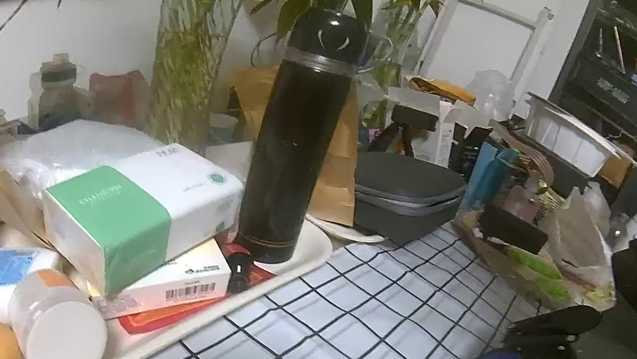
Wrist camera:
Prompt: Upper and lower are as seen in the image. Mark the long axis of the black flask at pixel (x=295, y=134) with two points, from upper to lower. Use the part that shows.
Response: (x=337, y=12) and (x=259, y=261)

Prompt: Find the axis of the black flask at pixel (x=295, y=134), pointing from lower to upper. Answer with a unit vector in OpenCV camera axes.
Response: [0.30, -0.90, -0.31]

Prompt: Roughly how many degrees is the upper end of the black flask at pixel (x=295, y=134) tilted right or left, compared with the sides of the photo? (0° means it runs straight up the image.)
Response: 17 deg right

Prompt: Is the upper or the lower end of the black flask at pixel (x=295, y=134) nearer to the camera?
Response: the upper end

